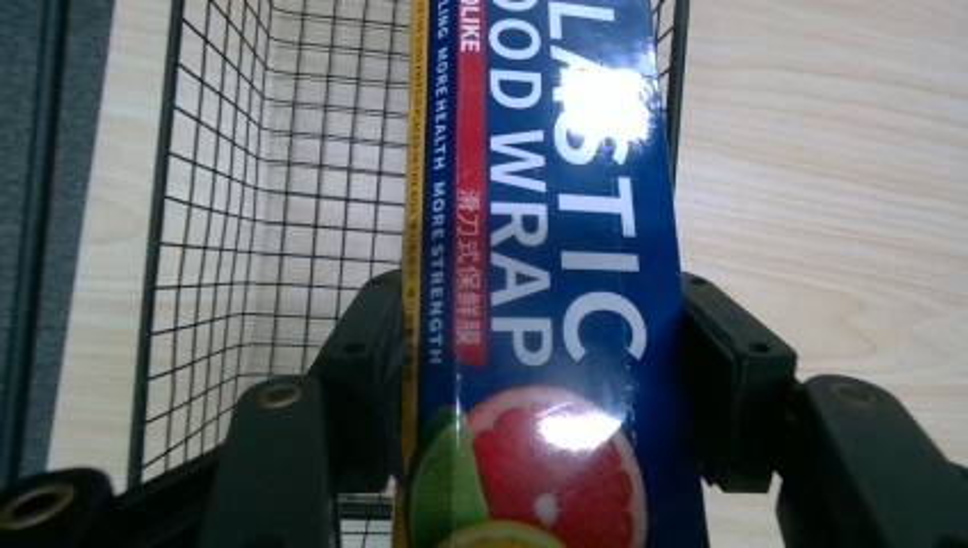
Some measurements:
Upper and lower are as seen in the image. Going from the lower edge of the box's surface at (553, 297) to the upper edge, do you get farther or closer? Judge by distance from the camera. Farther
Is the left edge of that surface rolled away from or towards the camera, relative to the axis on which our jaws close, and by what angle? 7° towards
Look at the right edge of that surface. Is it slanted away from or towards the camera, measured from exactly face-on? Away
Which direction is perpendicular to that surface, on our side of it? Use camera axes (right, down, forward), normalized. x=0.12, y=-0.25, z=-0.96
